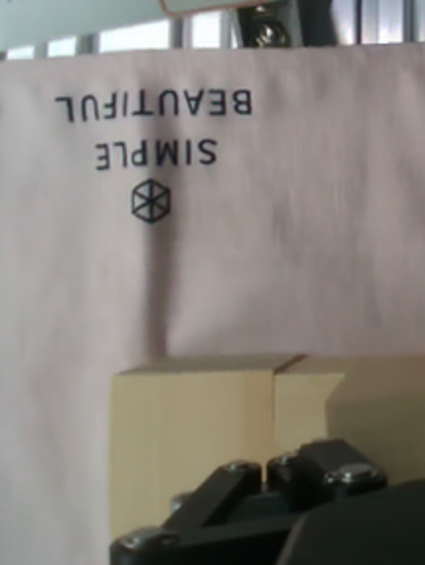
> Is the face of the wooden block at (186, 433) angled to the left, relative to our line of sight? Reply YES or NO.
YES
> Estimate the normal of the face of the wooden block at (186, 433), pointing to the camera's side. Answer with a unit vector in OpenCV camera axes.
[-0.28, 0.00, -0.96]
